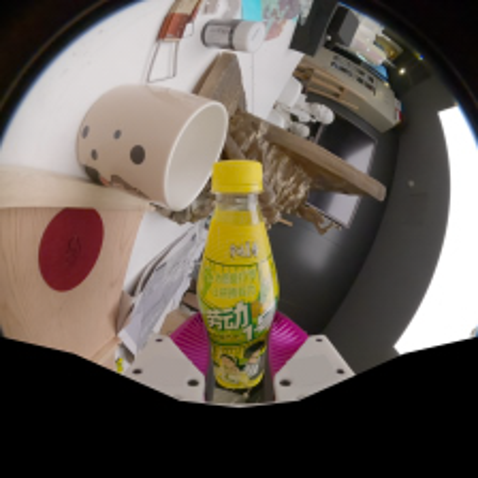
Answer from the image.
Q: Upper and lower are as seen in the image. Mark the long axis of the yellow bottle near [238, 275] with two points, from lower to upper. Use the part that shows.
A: [237, 387] and [239, 160]
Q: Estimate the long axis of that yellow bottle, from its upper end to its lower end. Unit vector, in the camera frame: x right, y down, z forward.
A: (-0.01, 0.99, 0.14)
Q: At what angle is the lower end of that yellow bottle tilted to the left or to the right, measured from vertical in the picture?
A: 0 deg.
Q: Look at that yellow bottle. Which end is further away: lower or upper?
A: Lower.
